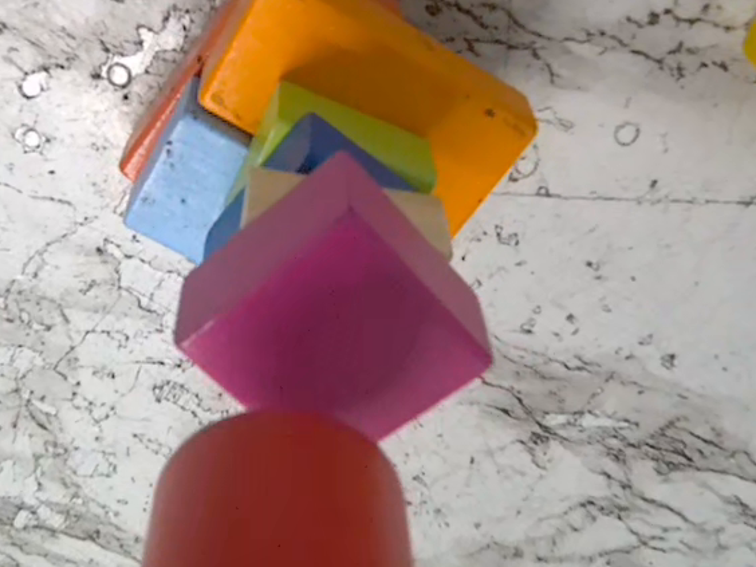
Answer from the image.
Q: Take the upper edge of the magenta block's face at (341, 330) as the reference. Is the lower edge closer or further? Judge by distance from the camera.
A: further
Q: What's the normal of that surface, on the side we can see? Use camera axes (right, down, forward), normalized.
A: x=0.08, y=0.56, z=-0.82
